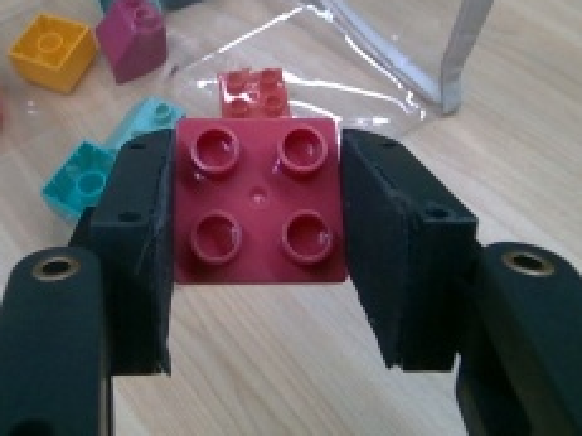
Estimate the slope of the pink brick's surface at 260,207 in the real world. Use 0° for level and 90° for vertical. 17 degrees
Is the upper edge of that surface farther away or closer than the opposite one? farther away
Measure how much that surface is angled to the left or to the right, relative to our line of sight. 2 degrees to the right
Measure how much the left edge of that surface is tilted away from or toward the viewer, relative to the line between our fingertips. 4 degrees away from the viewer
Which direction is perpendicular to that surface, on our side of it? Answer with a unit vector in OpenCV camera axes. [0.08, -0.14, -0.99]
